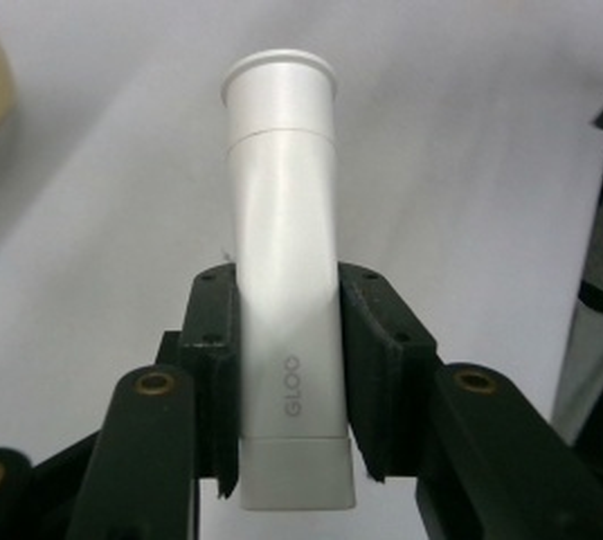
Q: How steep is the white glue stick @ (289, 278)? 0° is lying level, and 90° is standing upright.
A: 9°
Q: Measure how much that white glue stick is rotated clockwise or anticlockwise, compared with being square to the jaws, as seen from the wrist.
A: 1° anticlockwise
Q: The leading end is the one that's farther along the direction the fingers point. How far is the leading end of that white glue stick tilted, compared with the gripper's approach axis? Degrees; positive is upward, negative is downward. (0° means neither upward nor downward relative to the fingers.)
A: 60
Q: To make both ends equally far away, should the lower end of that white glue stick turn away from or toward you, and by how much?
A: turn it 14° away from me
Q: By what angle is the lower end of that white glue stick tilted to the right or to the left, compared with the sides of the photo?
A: 2° right
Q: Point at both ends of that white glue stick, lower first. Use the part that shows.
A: (297, 509) and (280, 51)
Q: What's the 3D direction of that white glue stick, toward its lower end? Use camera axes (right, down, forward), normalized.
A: x=0.04, y=0.98, z=-0.21
